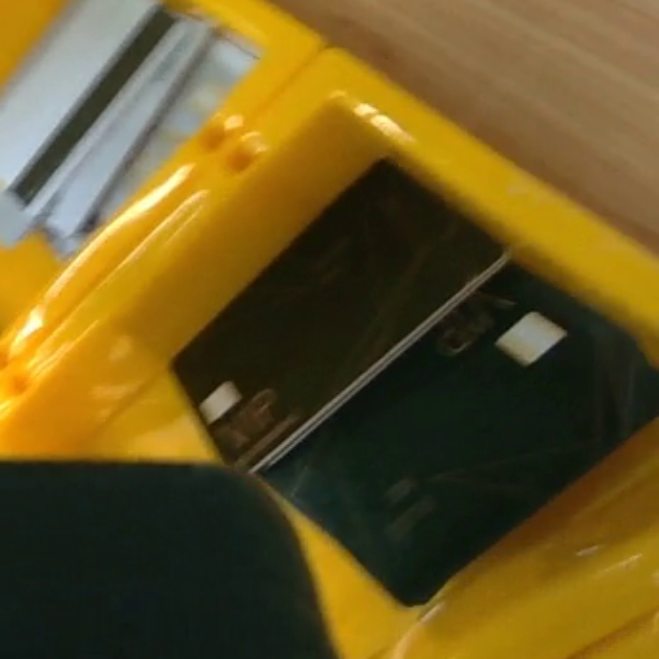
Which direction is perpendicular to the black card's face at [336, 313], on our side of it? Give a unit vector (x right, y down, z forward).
[-0.53, -0.30, -0.79]
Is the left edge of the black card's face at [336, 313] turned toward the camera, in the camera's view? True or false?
False.
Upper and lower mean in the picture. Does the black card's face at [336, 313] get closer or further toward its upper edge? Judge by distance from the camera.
Further.
